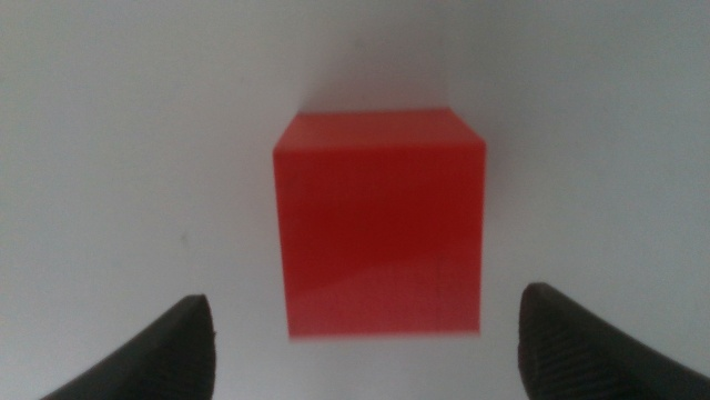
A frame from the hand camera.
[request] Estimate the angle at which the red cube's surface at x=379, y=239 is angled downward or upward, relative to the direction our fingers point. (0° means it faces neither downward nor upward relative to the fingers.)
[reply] 6° up
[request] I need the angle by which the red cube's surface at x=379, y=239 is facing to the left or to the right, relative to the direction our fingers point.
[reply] 1° right
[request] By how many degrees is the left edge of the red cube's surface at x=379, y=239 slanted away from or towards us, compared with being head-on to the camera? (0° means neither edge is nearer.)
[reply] 4° towards
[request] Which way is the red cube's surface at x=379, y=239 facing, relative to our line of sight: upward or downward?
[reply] down
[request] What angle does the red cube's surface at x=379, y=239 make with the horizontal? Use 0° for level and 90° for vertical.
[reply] 2°
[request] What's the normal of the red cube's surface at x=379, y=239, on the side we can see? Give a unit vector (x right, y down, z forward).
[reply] [0.01, 0.28, -0.96]
